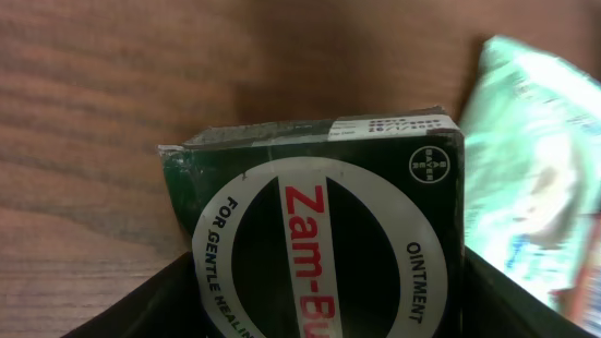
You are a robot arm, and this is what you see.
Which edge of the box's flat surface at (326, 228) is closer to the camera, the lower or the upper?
upper
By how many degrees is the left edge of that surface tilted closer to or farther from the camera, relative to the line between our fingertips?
farther by 7 degrees
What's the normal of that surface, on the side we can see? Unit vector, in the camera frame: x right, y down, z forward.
[-0.19, 0.31, -0.93]
